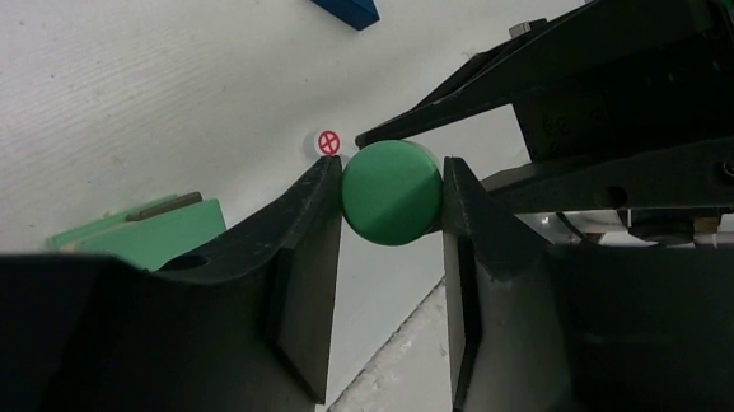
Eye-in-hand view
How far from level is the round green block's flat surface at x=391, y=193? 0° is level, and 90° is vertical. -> 38°
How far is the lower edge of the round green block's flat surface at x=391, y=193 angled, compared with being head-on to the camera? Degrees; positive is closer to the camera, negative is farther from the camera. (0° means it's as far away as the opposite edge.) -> 1
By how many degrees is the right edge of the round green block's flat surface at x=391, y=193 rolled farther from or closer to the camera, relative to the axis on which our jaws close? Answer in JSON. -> {"direction": "farther", "degrees": 2}
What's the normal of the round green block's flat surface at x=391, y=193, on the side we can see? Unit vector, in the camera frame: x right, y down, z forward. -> x=-0.04, y=0.01, z=-1.00
